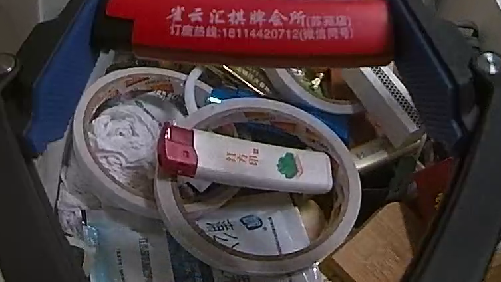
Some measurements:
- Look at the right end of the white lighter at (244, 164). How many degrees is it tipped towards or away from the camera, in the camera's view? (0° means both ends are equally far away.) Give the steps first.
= Ends: right (334, 176); left (157, 144)
Axis, left to right (right, down, forward): [0.90, 0.20, 0.39]
Result: away by 24°
